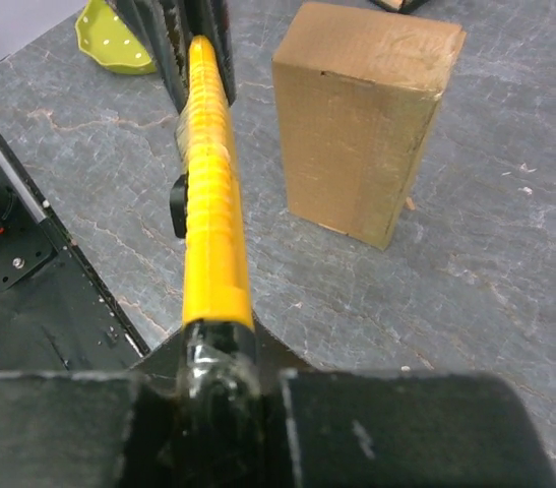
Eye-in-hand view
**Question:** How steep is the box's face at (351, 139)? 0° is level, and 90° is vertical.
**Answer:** 90°.

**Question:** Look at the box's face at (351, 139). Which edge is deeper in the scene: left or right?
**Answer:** Left.

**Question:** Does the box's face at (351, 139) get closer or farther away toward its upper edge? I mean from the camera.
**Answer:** Closer.

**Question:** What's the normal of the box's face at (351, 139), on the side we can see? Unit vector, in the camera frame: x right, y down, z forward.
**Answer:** (-0.42, 0.83, -0.36)

